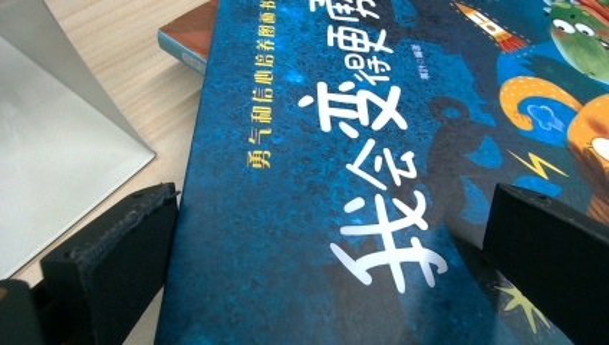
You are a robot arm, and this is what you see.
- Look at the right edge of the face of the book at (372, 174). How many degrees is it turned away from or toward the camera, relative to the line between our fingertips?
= Away by 7 deg.
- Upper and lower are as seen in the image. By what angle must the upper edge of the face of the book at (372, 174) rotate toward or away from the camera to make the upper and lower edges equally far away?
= Turn it toward the camera by 31 deg.
